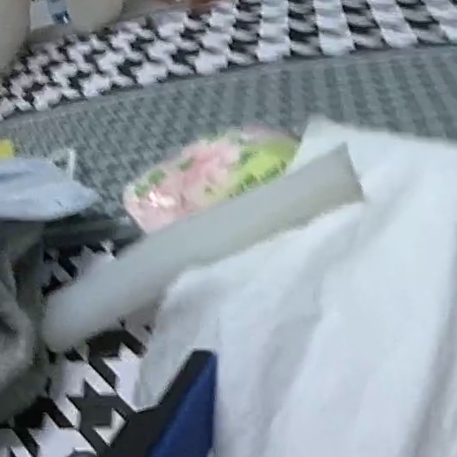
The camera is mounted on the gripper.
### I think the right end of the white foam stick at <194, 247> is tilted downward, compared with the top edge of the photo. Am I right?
No

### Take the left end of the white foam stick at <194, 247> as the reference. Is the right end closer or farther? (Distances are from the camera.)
Closer

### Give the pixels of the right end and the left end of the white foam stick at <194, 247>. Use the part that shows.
<355, 166> and <39, 331>

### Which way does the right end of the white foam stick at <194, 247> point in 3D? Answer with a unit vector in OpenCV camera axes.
[0.87, -0.44, -0.24]

